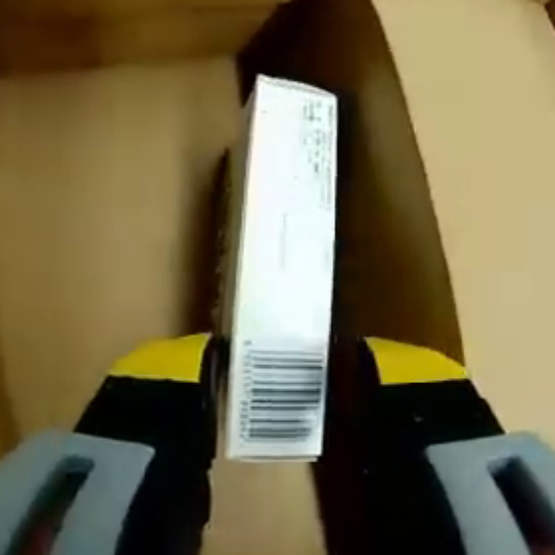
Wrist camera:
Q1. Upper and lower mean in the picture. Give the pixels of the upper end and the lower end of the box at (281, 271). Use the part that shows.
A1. (290, 77) and (270, 461)

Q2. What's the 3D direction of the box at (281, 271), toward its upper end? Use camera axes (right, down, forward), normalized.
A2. [0.05, -1.00, 0.08]

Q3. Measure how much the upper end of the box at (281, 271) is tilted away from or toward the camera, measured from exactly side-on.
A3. 7° away

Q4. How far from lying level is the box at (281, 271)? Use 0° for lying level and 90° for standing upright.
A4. 1°

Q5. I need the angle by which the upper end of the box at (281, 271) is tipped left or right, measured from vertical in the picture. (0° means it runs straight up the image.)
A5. 3° right

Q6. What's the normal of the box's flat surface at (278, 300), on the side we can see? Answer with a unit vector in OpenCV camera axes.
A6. [0.28, -0.06, -0.96]

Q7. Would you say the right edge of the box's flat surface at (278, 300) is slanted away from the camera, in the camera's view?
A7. yes

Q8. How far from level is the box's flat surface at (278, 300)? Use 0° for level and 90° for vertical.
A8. 2°

